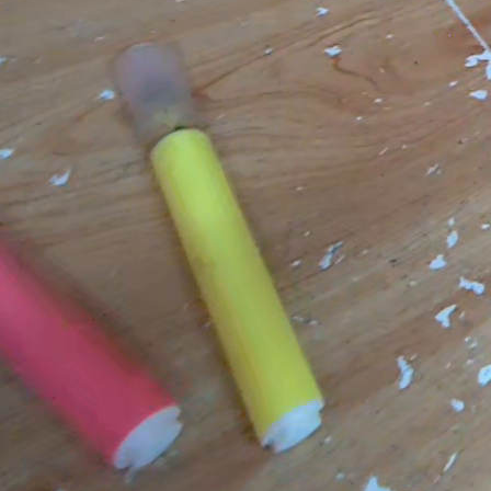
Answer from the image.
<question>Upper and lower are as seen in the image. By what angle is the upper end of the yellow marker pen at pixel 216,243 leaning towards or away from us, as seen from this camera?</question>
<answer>30° away</answer>
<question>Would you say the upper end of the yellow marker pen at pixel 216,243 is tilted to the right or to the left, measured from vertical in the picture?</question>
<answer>Left</answer>
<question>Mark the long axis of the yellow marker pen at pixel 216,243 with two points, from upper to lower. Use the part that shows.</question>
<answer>134,46 and 299,442</answer>
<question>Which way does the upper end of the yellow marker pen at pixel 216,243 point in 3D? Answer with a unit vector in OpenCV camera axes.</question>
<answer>(-0.38, -0.80, 0.46)</answer>
